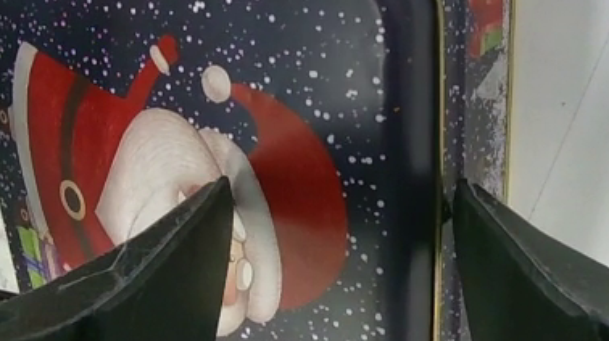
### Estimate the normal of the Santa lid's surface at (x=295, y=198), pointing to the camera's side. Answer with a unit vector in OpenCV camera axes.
x=-0.60, y=0.33, z=-0.73

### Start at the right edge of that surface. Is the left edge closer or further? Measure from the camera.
further

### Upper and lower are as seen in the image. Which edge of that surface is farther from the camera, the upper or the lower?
lower

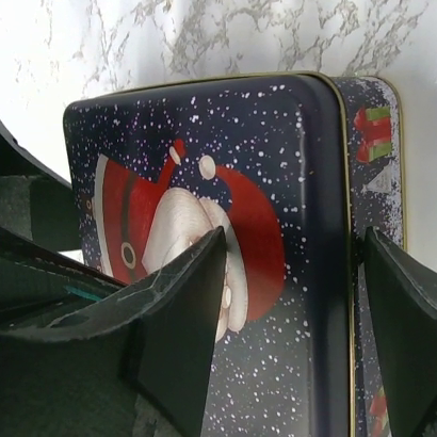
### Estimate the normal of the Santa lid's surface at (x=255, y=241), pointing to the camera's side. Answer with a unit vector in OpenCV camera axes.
x=-0.75, y=0.23, z=-0.62

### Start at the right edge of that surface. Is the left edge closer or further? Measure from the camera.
further

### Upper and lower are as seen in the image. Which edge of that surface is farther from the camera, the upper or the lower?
lower

